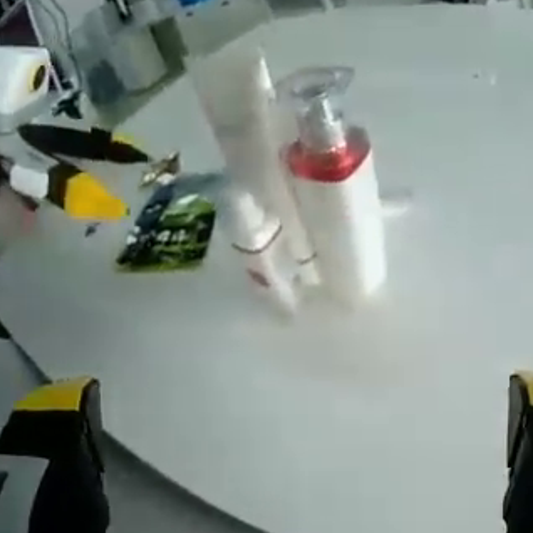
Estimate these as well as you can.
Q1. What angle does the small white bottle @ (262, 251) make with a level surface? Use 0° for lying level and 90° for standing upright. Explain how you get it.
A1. Ends: upper (233, 188); lower (292, 313)
Axis, lower to upper (right, down, forward): [-0.33, -0.68, -0.66]
Up: [-0.31, -0.60, -0.73]
Result: 84 degrees

